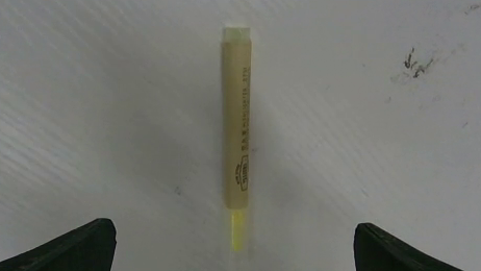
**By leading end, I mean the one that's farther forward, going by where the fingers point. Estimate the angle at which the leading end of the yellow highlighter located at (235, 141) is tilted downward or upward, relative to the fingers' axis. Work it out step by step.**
Ends: upper (234, 26); lower (237, 251)
Axis, lower to upper (right, down, forward): (-0.01, -0.95, -0.31)
Fingers: (0.02, -0.69, 0.72)
Result: 64° upward

